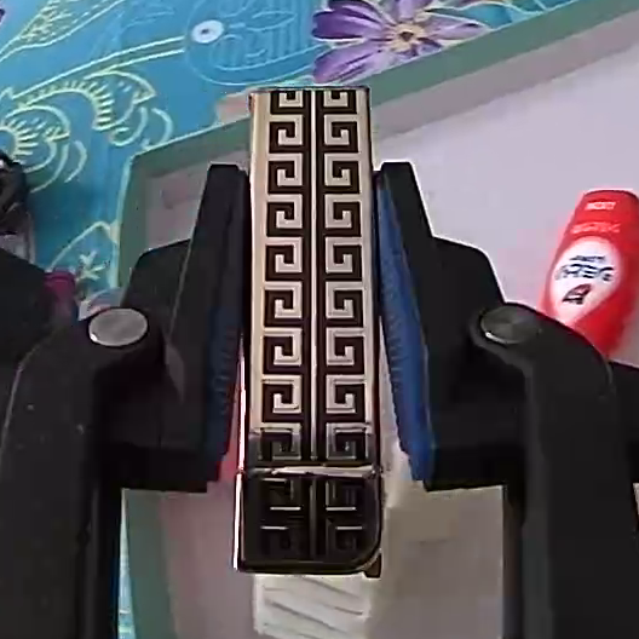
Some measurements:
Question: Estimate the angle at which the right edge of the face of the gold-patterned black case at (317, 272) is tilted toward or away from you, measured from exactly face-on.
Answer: 6 deg away.

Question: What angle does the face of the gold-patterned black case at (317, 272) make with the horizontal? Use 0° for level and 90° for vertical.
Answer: 22 deg.

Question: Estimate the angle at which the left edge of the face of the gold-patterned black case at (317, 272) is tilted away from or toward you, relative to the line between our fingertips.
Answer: 4 deg toward.

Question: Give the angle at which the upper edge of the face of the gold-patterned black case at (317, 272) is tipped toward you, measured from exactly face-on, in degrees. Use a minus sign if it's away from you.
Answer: -20

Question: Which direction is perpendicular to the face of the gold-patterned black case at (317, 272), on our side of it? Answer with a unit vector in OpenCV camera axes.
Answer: x=0.10, y=-0.28, z=-0.96

